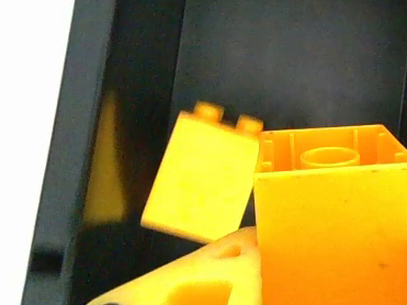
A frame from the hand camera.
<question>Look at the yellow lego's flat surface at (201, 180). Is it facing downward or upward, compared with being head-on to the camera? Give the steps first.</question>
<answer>Normal (right, down, forward): [-0.13, 0.13, -0.98]
Result: down</answer>
